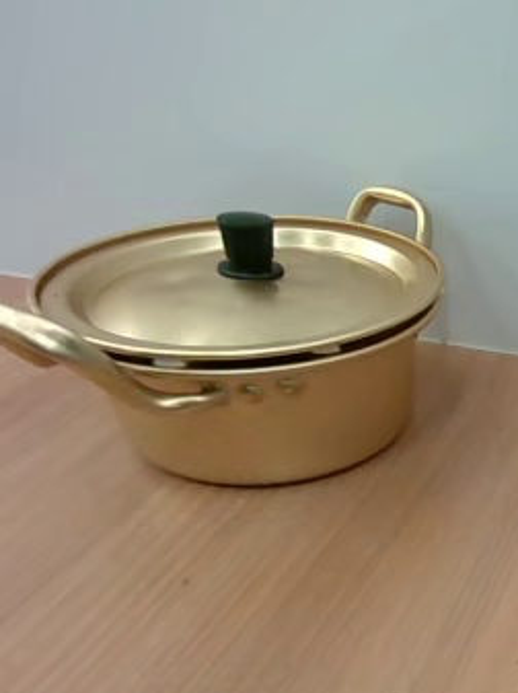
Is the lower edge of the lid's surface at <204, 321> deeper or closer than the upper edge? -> closer
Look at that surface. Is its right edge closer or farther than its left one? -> closer
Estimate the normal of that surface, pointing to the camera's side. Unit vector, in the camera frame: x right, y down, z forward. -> x=-0.13, y=-0.91, z=-0.39
